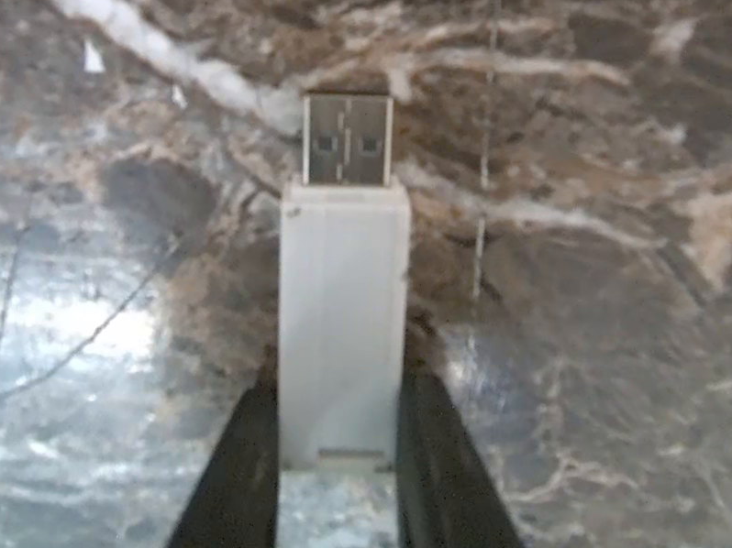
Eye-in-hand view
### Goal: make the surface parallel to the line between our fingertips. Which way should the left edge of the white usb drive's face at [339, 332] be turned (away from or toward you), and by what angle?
0°

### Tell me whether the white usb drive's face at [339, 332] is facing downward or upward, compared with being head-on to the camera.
Down

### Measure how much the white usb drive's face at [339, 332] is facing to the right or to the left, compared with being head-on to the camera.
0°

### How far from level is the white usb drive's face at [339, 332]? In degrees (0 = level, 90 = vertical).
3°

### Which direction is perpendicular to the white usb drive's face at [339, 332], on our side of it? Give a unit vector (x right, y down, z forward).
x=0.04, y=0.45, z=-0.89

